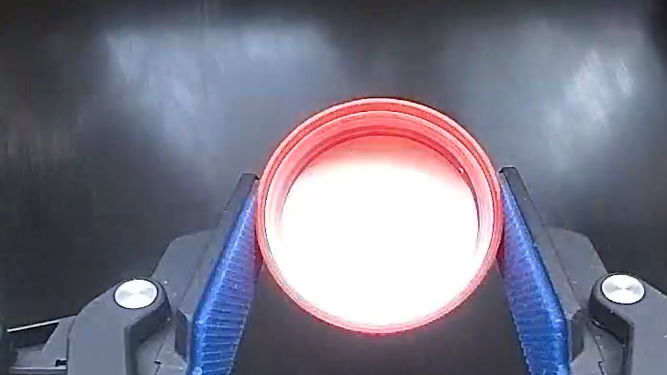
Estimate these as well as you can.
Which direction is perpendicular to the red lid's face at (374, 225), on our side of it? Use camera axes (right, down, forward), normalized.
[-0.11, -0.36, -0.93]
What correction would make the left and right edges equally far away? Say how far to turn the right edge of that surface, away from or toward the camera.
turn it 3 degrees away from the camera
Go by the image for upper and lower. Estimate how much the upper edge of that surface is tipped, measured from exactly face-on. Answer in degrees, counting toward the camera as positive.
-17
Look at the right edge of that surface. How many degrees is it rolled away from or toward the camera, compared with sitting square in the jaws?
4 degrees toward the camera
